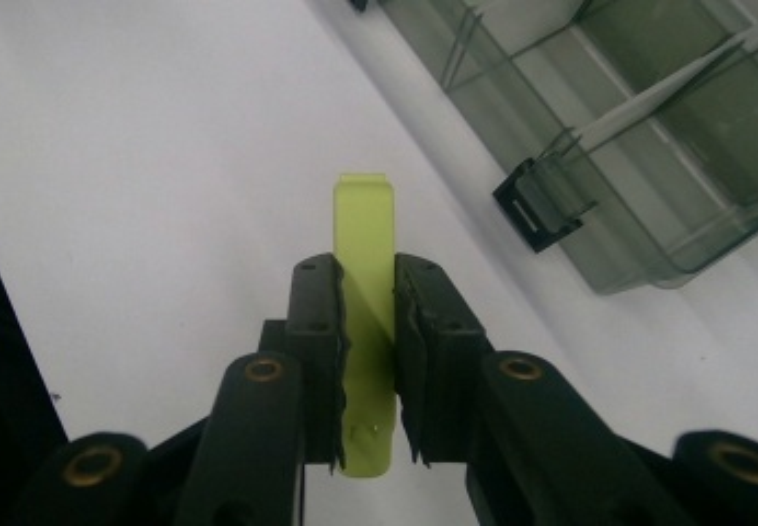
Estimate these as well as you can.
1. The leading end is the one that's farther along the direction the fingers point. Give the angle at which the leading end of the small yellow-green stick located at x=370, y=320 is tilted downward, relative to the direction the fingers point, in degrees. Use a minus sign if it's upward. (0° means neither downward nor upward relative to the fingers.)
-75
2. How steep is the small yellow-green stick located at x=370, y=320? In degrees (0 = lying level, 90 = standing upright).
16 degrees
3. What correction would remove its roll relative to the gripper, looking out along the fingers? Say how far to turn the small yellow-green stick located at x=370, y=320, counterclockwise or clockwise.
turn it 1 degree clockwise
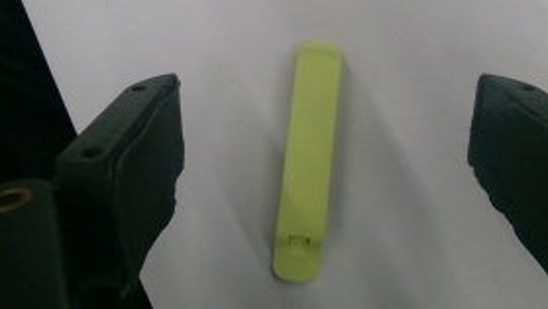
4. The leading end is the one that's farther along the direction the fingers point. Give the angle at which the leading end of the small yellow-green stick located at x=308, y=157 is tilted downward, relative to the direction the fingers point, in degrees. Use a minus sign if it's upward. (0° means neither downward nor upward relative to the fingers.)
-62
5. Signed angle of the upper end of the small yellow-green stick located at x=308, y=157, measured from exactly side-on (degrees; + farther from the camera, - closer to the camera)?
-1
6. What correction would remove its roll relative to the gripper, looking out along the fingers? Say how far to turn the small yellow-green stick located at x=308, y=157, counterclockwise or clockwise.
turn it 8 degrees counterclockwise
